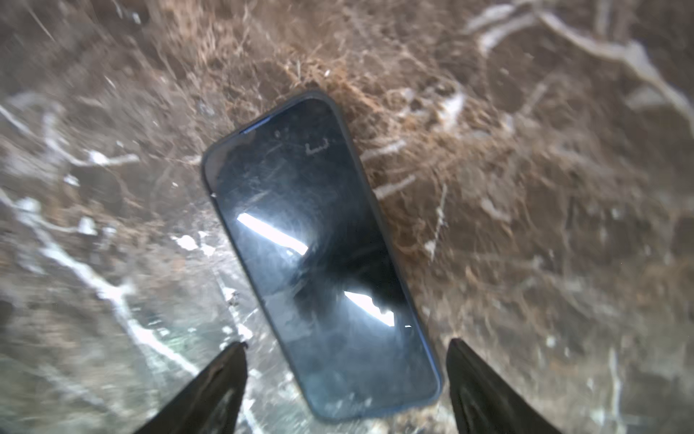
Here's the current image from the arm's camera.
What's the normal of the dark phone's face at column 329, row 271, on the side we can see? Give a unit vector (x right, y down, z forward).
(-0.13, 0.22, -0.97)

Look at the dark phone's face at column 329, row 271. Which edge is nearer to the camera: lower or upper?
upper

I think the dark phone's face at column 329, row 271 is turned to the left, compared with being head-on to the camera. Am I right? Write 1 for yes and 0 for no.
1

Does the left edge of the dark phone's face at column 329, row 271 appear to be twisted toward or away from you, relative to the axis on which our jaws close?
away

